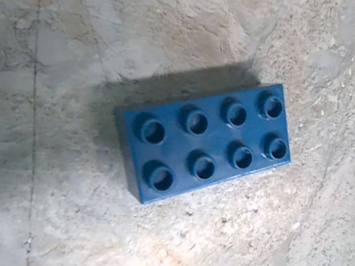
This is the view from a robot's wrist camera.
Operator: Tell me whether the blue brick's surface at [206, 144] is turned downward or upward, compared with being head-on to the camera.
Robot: Downward
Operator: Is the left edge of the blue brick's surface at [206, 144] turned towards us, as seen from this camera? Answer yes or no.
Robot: Yes
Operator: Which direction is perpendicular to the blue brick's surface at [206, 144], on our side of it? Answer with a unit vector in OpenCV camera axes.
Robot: [0.30, 0.12, -0.95]
